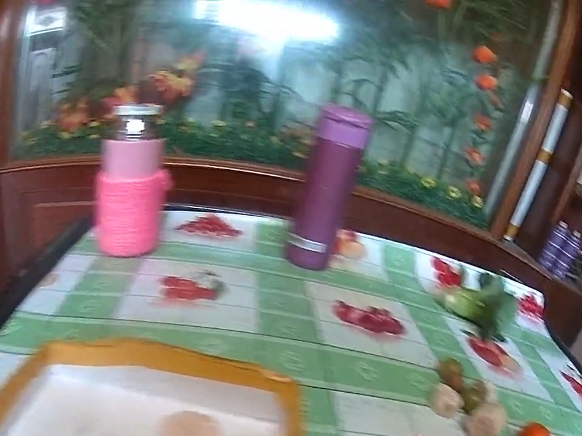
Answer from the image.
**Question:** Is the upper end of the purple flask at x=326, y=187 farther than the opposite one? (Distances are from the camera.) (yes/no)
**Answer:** no

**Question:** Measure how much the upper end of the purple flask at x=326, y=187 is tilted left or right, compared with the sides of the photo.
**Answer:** 16 degrees right

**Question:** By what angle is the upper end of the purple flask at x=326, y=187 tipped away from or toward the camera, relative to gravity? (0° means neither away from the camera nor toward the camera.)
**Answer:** 0 degrees

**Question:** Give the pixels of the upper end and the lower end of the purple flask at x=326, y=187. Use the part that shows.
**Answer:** x=349, y=108 and x=304, y=267

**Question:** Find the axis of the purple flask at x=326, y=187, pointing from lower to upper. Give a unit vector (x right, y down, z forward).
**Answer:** (0.23, -0.94, -0.27)

